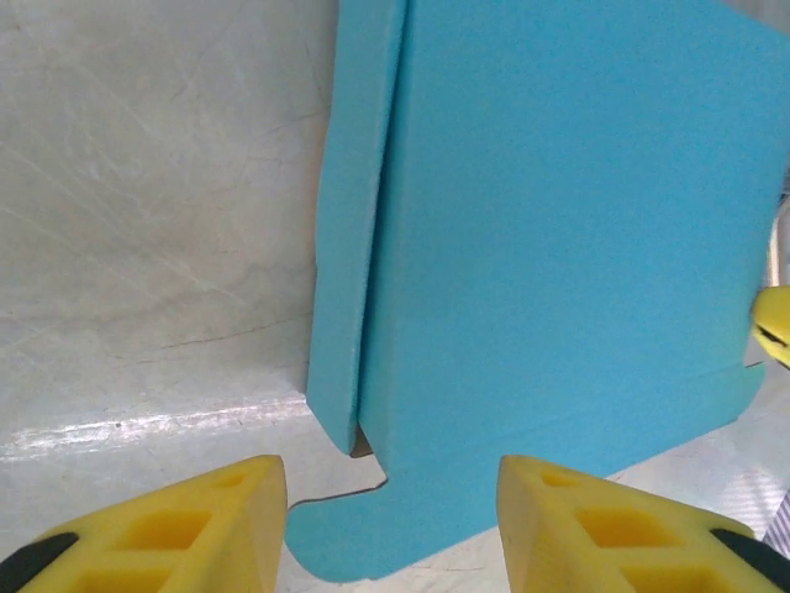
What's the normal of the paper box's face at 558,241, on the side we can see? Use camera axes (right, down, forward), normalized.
(0.53, 0.21, -0.82)
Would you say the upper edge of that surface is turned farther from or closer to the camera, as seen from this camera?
closer to the camera
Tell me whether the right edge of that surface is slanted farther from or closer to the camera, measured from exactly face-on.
farther from the camera
